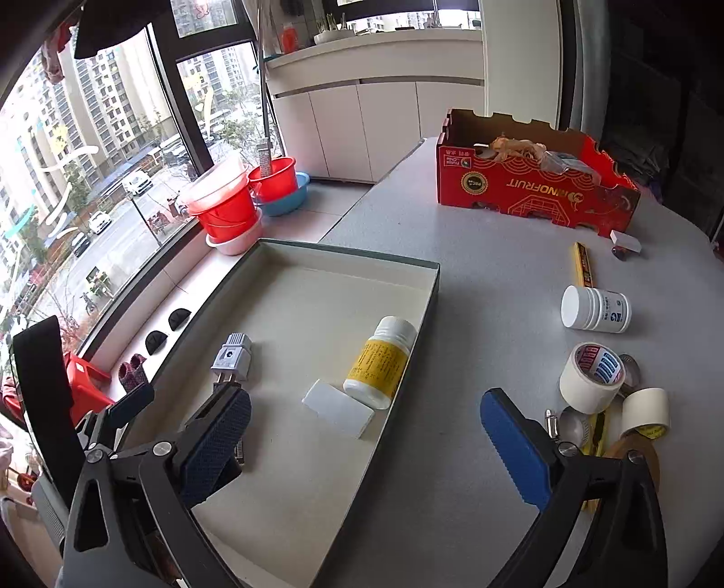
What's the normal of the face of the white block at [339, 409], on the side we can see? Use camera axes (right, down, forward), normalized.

(-0.15, -0.59, -0.79)

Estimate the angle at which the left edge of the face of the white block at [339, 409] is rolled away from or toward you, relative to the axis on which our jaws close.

8° away from me

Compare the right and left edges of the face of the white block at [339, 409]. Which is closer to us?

the right edge

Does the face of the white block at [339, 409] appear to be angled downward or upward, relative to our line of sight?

upward

